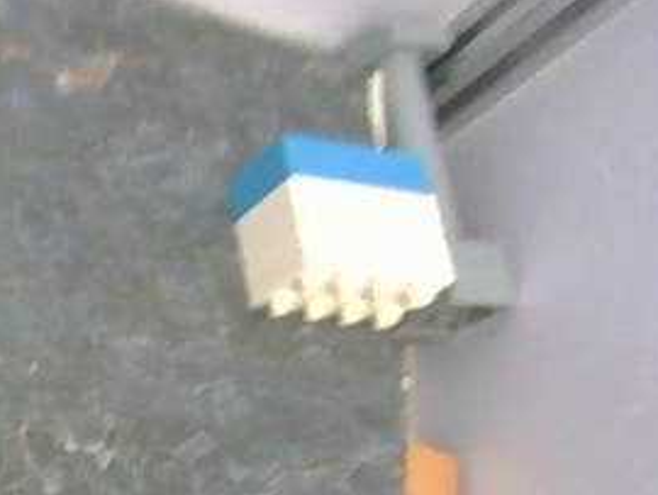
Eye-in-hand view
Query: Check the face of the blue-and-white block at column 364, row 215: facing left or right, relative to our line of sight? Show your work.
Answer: Normal (right, down, forward): [0.63, -0.46, -0.63]
Result: right
